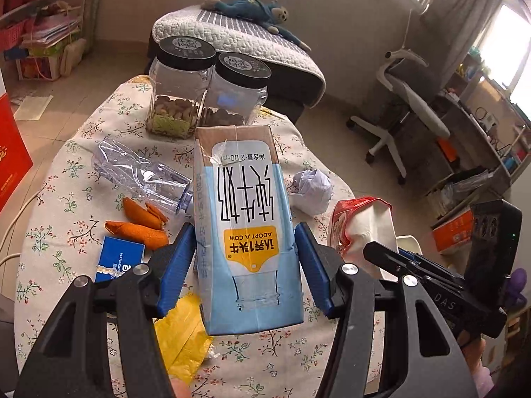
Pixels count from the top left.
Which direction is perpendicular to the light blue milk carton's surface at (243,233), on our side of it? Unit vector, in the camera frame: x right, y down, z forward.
(0.16, -0.31, -0.94)
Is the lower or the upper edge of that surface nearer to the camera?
The lower edge
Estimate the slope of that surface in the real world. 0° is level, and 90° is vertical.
21°
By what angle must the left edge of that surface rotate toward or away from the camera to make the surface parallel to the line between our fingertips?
Turn it away from the camera by 3°
